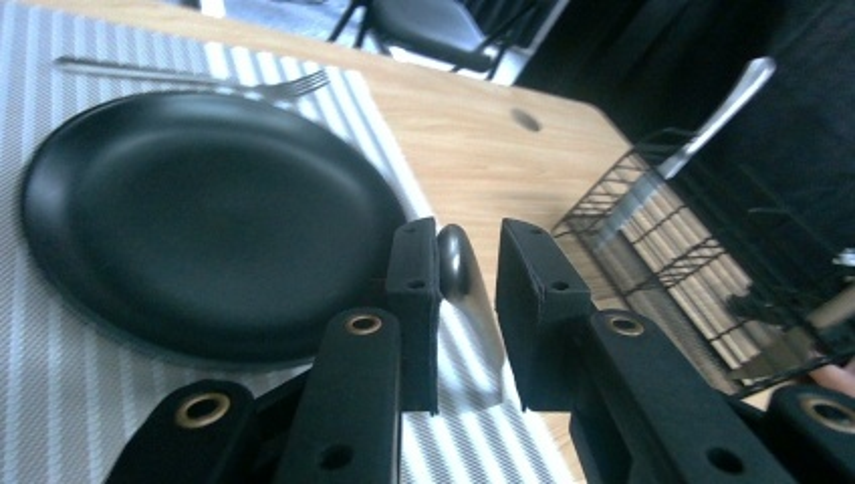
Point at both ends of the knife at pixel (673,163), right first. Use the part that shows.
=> (777,63) and (590,242)
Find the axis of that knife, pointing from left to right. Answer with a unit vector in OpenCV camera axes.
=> (0.70, -0.71, -0.11)
